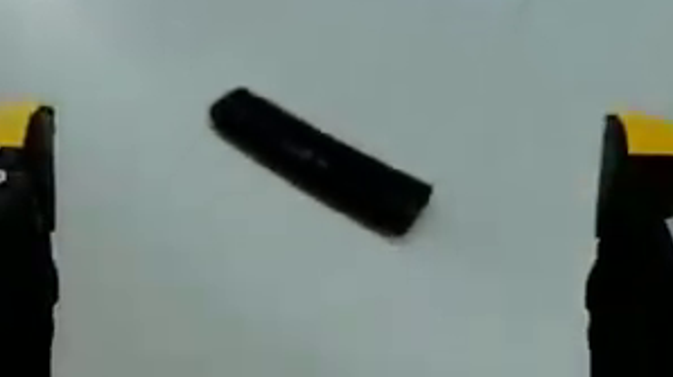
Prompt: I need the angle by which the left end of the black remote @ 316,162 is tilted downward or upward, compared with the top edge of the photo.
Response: 29° up

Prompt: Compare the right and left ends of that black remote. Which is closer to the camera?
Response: right

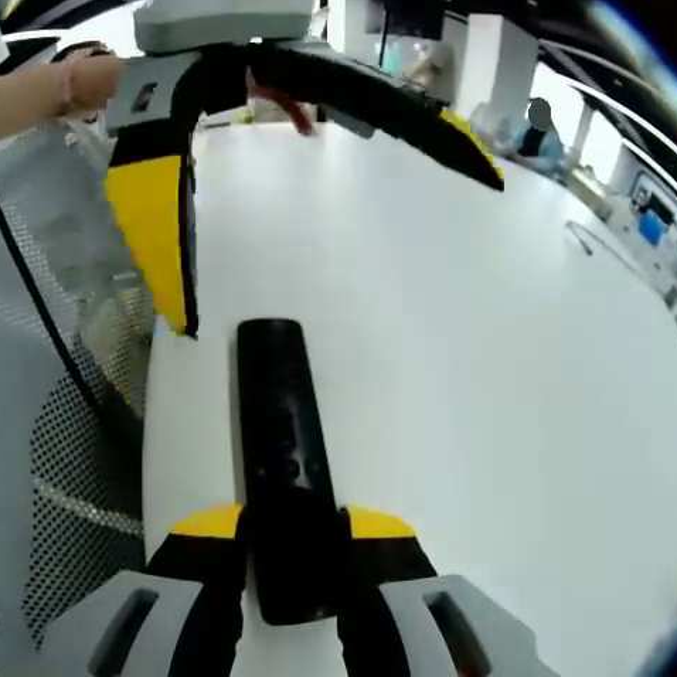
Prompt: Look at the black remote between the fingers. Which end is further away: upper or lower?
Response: upper

